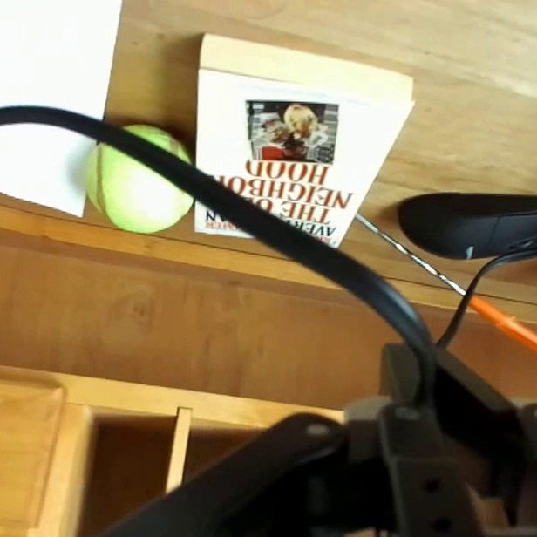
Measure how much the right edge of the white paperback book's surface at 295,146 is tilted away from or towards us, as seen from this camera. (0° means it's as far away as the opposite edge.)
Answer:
8 deg towards us
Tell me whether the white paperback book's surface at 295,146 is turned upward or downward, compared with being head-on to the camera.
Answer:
downward
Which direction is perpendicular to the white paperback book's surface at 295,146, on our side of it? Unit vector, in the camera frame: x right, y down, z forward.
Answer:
(-0.09, 0.91, -0.40)
